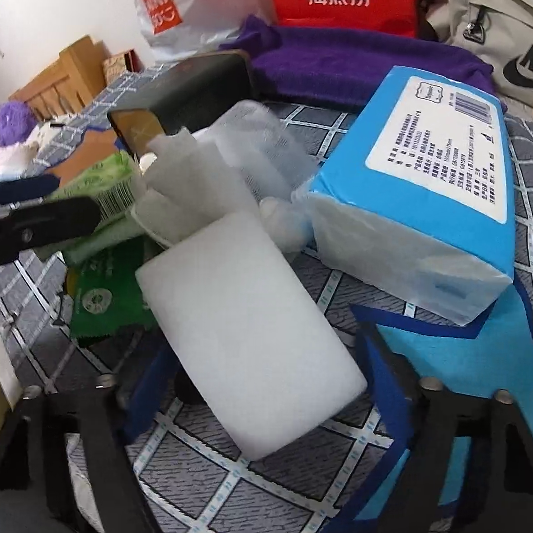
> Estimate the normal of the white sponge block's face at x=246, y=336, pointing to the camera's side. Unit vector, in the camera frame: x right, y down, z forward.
x=-0.04, y=-0.26, z=-0.97
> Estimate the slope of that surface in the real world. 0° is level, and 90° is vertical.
16°
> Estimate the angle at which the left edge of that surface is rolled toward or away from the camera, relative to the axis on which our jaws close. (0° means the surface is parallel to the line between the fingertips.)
away from the camera by 2°
